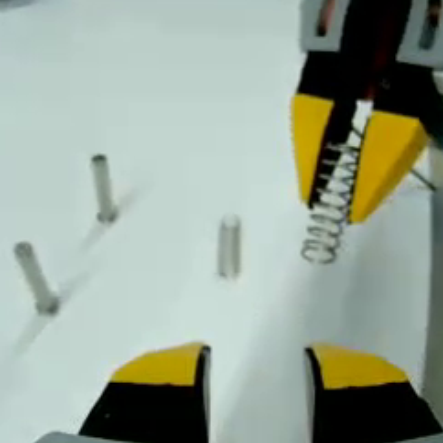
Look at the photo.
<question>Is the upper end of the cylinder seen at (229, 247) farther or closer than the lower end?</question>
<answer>Farther</answer>
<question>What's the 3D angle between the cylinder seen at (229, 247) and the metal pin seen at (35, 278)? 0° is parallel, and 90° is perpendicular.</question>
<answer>76°</answer>
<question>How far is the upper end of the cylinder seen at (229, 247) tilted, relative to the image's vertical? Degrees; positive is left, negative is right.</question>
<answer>-2</answer>
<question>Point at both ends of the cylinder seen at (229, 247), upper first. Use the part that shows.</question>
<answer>(231, 216) and (228, 277)</answer>
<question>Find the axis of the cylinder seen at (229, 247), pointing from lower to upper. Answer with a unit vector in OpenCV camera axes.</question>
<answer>(0.05, -0.86, 0.51)</answer>
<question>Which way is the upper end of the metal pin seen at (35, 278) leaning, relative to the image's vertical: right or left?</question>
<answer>Left</answer>
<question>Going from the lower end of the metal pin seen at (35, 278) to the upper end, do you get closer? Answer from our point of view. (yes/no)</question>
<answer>Yes</answer>
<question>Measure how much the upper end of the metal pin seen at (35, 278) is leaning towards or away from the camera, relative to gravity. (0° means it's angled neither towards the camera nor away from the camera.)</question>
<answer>0°</answer>
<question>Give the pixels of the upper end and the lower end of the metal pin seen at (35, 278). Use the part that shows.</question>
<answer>(19, 242) and (53, 314)</answer>
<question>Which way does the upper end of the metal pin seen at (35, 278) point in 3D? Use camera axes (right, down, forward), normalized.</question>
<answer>(0.06, -0.71, -0.71)</answer>
